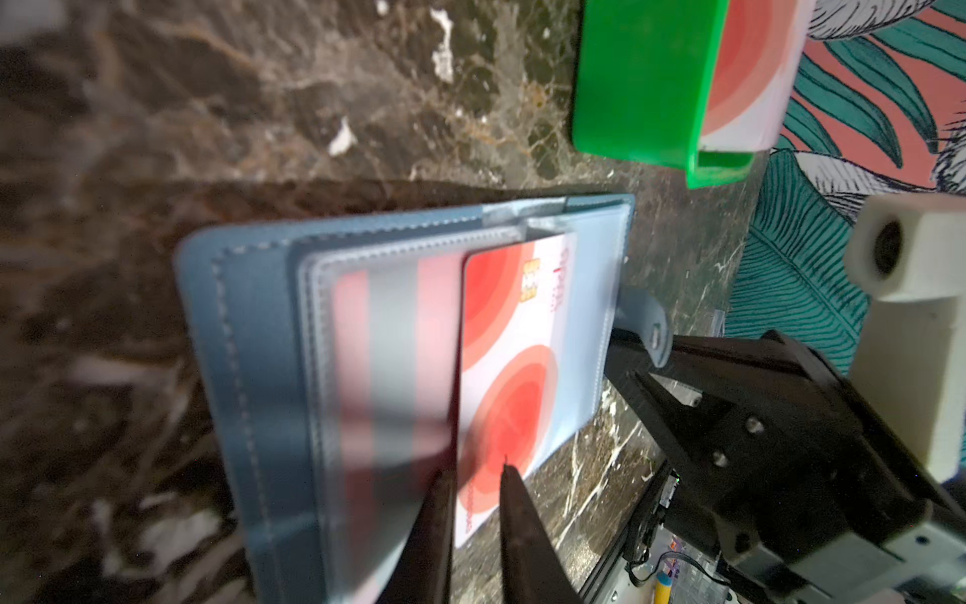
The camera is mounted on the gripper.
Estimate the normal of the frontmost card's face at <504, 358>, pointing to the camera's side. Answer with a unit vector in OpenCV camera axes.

[0.71, 0.25, -0.66]

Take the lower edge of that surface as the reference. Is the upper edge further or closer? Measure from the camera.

closer

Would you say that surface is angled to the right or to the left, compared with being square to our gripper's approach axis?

to the right

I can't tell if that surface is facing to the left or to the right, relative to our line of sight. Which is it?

to the right

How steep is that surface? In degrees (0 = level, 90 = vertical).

1 degree

